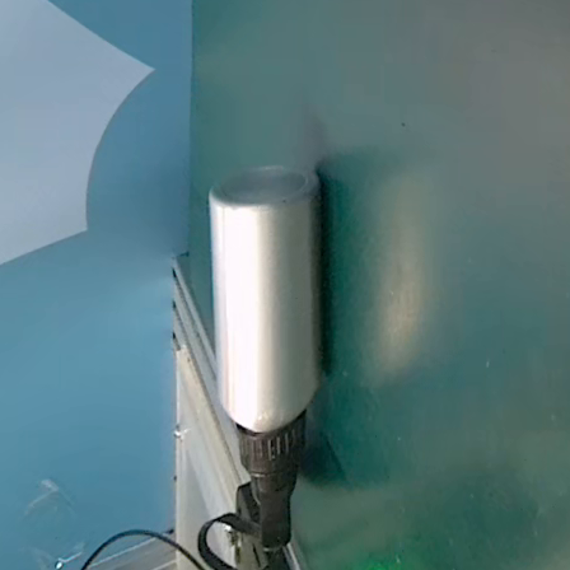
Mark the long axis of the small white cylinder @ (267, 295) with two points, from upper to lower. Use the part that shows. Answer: (269, 168) and (265, 432)
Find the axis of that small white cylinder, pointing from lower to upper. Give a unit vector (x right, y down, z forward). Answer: (-0.04, -0.87, -0.49)
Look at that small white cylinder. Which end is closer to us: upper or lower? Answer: the upper end
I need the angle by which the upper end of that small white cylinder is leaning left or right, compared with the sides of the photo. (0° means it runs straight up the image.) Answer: 1 degree right
